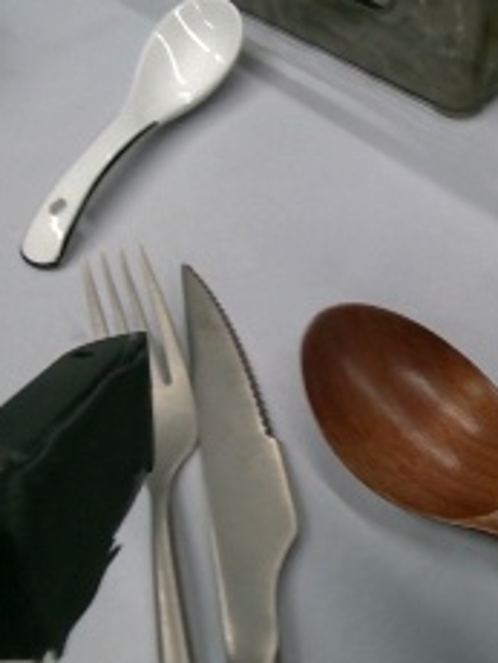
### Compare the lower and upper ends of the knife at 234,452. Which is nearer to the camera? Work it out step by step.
Ends: upper 204,264; lower 269,661
Axis, lower to upper (right, down, forward): x=-0.16, y=-0.79, z=0.60
Result: Lower.

